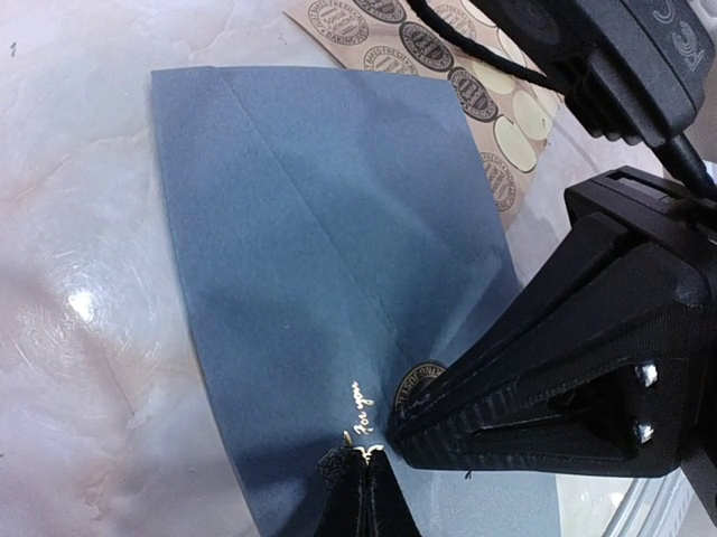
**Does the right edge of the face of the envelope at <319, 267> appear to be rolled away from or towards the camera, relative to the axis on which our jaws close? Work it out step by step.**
Normal (right, down, forward): (0.46, -0.19, -0.87)
Line between the fingertips: (1.00, -0.02, -0.01)
Result: away from the camera

